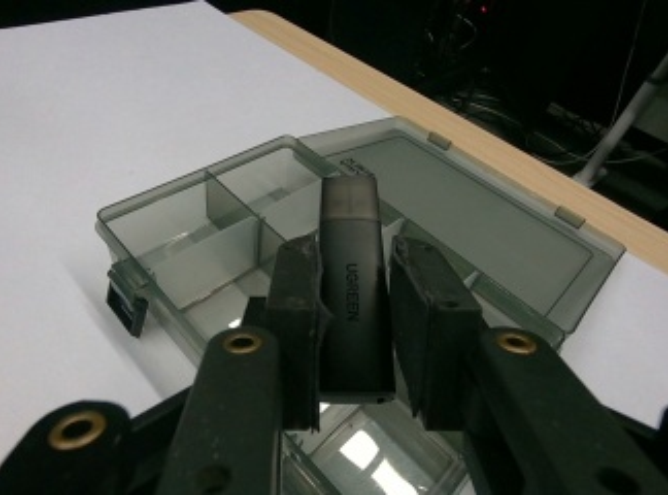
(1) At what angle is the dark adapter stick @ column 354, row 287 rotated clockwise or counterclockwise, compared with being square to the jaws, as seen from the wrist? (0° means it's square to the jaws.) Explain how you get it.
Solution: Ends: upper column 345, row 176; lower column 362, row 402
Axis, lower to upper (right, down, forward): x=-0.05, y=-0.93, z=0.37
Fingers: x=-0.04, y=-0.31, z=0.95
Result: 3 degrees counterclockwise
